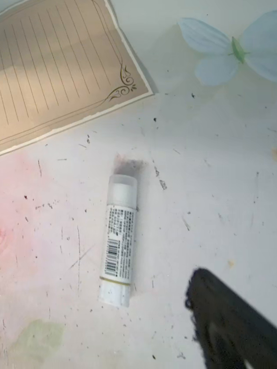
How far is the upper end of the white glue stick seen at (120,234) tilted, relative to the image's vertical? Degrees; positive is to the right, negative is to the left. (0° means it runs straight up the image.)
3
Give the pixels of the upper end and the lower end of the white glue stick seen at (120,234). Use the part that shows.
(123,171) and (116,306)
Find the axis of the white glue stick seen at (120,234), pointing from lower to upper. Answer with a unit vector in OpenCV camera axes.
(0.07, -0.98, 0.21)
